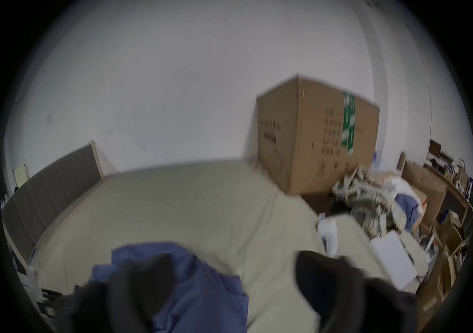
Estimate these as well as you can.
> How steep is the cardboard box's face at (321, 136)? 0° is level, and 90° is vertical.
0 degrees
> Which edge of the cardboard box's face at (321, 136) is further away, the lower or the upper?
Lower
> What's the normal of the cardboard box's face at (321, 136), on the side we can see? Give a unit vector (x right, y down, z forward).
(0.06, 0.34, -0.94)
